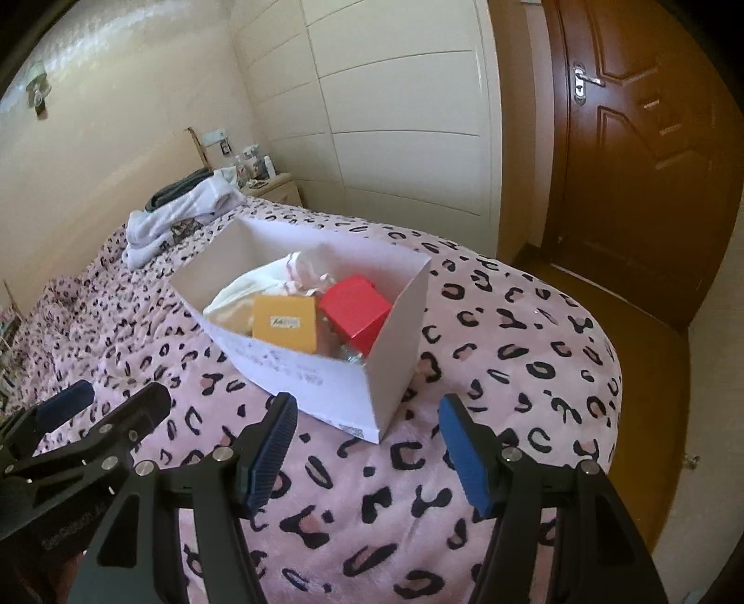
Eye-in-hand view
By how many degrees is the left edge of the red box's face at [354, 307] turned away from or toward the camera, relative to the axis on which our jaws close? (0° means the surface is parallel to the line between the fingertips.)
Away from the camera by 14°

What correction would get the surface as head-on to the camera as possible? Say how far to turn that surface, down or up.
Turn it down by 37°

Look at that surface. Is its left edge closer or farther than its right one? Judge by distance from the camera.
Farther

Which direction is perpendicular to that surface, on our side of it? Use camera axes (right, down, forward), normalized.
x=-0.21, y=-0.60, z=-0.77

